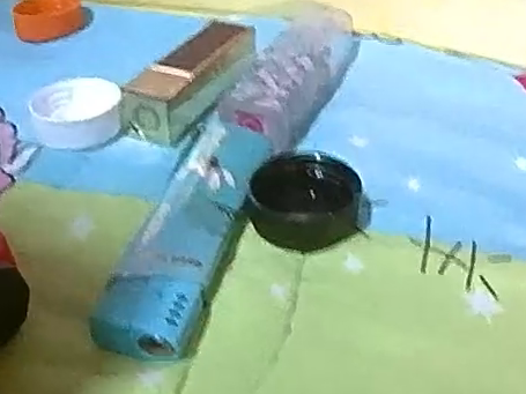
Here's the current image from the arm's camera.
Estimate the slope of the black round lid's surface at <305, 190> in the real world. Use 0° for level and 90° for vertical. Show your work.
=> Normal (right, down, forward): [-0.12, -0.69, -0.72]
Up: [0.01, -0.79, -0.61]
Result: 12°.
